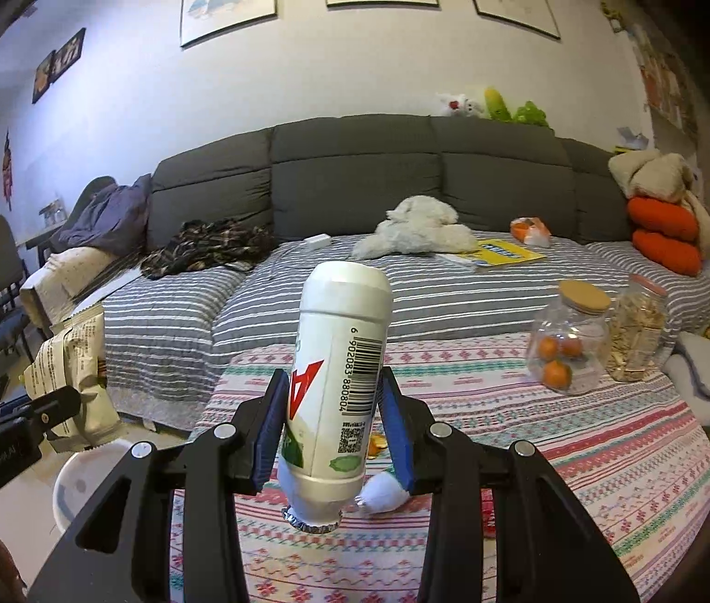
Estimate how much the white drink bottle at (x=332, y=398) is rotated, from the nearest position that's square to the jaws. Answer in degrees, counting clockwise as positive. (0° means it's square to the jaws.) 7
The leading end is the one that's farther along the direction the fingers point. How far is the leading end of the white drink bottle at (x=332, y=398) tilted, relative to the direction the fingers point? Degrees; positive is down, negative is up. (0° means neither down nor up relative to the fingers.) -72
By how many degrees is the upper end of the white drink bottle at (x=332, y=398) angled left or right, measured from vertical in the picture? 7° right
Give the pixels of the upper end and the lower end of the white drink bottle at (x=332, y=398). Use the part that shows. (x=348, y=261) and (x=314, y=533)
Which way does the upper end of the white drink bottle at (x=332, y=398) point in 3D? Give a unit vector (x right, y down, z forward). [0.11, -0.99, 0.08]
